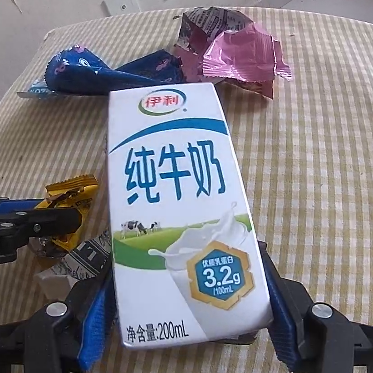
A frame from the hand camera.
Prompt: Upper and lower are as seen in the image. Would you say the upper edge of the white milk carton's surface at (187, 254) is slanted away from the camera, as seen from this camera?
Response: Yes.

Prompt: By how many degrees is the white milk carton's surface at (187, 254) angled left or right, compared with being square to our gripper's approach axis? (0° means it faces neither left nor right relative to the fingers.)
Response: Right by 4 degrees.

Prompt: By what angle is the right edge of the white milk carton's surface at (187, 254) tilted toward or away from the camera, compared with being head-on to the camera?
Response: Away from the camera by 3 degrees.

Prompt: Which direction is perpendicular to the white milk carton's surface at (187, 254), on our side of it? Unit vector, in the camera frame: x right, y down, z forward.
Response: (0.05, -0.40, -0.91)

